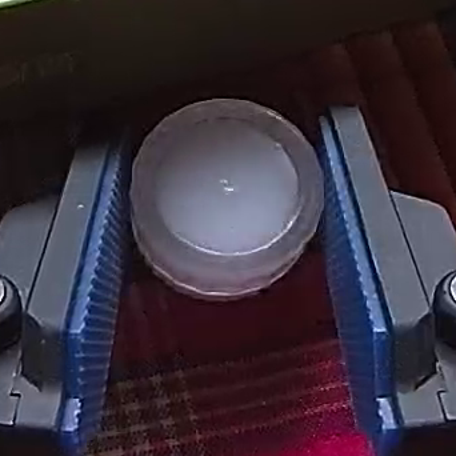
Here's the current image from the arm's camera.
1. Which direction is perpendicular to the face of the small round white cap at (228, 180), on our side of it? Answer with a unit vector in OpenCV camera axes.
[0.05, -0.23, -0.97]
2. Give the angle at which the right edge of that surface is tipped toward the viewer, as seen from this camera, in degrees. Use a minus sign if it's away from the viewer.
-3
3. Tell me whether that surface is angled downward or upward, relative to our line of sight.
upward
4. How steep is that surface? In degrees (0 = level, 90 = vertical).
6 degrees
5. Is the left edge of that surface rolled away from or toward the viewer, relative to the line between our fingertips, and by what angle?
toward the viewer by 1 degree
